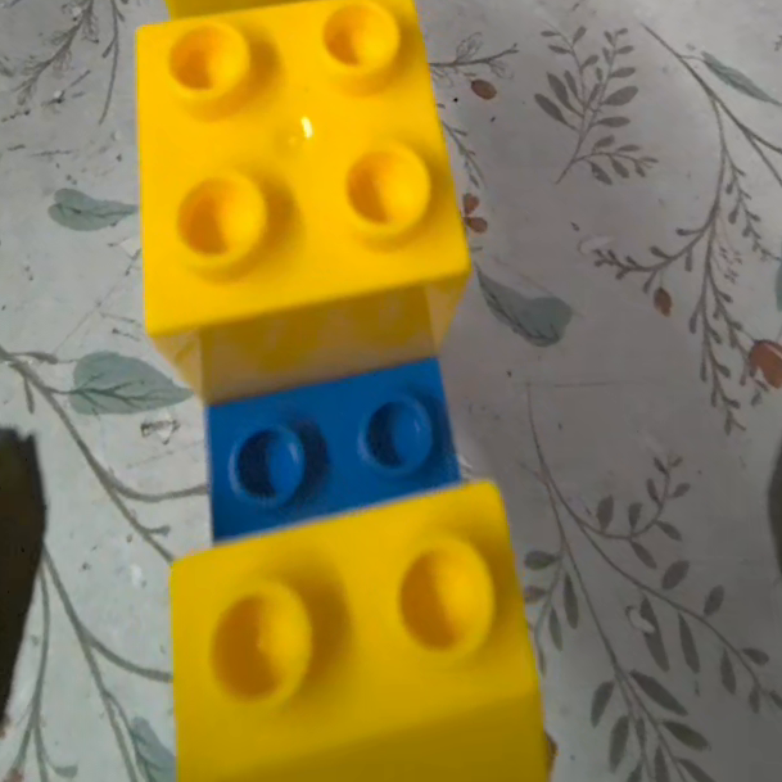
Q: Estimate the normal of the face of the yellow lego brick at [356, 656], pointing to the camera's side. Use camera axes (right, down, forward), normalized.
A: x=0.05, y=-0.19, z=-0.98
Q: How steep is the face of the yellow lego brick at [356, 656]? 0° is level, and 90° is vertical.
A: 1 degree
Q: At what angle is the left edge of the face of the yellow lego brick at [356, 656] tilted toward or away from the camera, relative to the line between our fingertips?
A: toward by 4 degrees
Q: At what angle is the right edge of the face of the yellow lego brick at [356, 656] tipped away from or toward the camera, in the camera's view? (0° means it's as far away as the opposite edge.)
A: away by 1 degree
